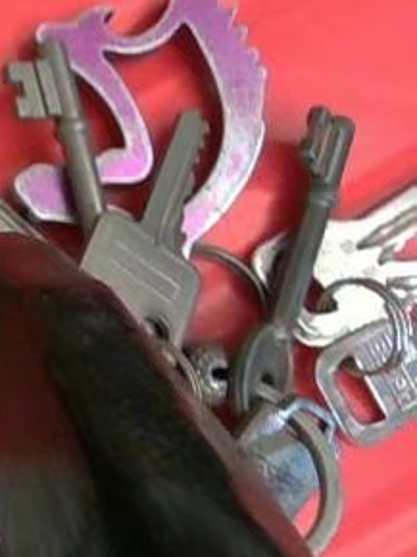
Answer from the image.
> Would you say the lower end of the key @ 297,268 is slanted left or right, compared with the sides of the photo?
left
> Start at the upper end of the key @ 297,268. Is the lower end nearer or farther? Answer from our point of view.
nearer
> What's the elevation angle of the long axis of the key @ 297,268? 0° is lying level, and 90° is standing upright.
1°
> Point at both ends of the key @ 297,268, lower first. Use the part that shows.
249,416 and 346,111
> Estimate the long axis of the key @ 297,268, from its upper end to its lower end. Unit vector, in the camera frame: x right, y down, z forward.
(-0.27, 0.90, -0.34)
